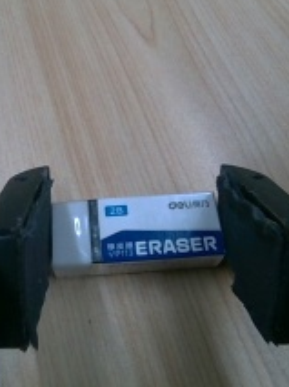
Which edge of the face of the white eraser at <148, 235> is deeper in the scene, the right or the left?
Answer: right
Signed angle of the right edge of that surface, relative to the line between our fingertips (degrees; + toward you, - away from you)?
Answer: -2
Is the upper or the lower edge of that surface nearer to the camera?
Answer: lower
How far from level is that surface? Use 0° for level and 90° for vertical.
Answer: 5 degrees
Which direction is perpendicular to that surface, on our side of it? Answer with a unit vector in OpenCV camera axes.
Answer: (0.13, -0.38, -0.92)
